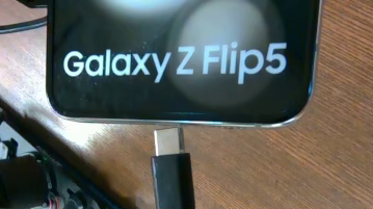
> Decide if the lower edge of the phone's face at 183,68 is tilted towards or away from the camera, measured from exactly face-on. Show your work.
Normal (right, down, forward): [-0.28, -0.12, -0.95]
Result: Towards.
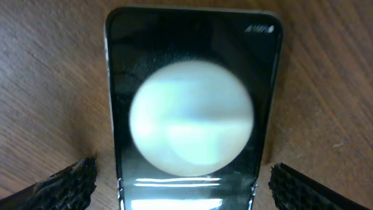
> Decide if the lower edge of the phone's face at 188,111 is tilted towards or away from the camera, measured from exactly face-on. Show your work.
Normal (right, down, forward): [0.06, 0.26, -0.96]
Result: Away.
